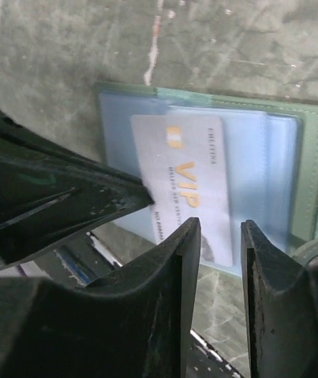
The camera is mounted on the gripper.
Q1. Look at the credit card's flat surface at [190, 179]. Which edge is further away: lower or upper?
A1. the lower edge

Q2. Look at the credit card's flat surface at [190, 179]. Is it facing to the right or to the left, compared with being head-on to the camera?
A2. to the left

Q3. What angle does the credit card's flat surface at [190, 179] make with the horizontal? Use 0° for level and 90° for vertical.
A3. 10 degrees

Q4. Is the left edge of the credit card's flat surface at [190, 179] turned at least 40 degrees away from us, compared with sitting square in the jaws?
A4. no

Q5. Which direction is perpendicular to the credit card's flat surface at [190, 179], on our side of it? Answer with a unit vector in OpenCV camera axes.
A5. (-0.60, 0.36, -0.72)

